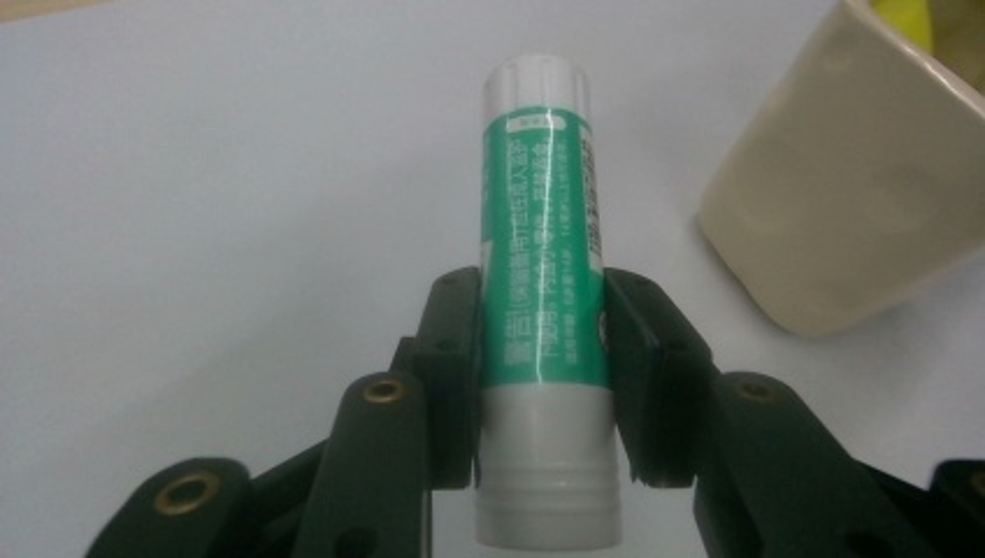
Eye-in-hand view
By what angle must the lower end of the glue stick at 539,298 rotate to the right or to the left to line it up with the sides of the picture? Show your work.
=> Ends: lower 544,550; upper 533,56
Result: turn it left by 1 degree
